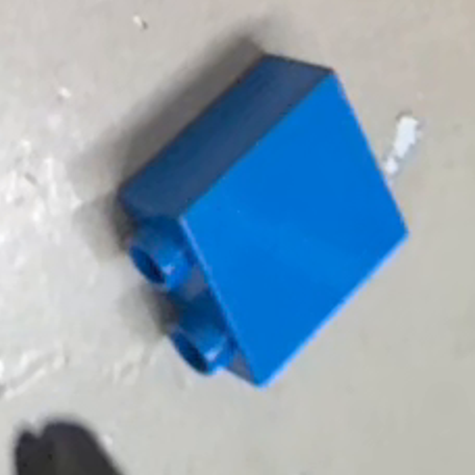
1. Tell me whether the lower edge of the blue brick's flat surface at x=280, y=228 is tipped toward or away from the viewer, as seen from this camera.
away from the viewer
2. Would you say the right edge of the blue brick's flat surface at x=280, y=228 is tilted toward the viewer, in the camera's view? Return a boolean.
false
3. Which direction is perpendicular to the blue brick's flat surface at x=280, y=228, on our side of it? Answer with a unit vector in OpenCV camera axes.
[0.65, 0.22, -0.73]
